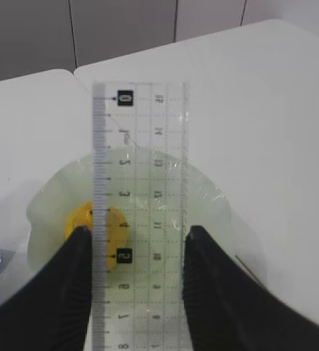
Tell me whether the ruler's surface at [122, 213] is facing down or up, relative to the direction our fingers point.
up
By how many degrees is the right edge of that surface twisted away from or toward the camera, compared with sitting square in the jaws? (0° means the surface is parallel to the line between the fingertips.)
5 degrees away
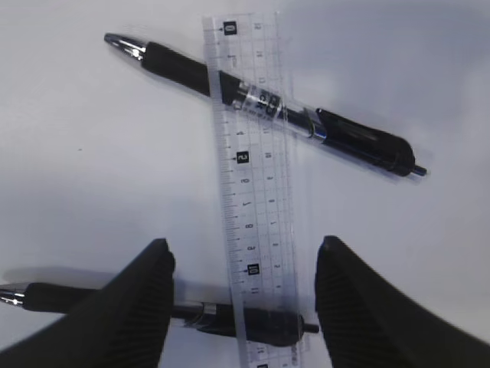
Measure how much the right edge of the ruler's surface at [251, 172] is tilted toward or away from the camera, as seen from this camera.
7 degrees away
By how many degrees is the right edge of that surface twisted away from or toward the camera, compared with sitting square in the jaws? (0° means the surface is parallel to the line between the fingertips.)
5 degrees away
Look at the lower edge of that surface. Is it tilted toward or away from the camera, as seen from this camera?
away
